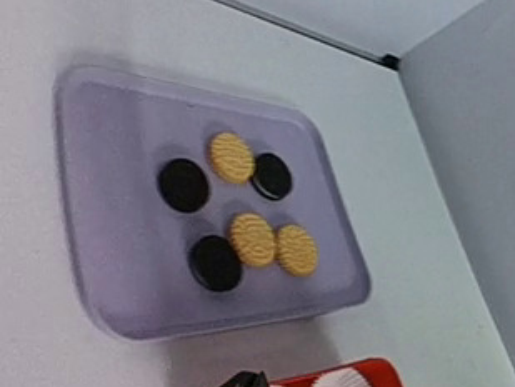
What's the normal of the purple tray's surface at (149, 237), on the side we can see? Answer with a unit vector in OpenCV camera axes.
(0.60, -0.42, -0.68)
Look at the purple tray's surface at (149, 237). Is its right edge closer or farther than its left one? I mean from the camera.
farther
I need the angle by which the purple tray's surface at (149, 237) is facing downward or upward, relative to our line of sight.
upward by 24 deg
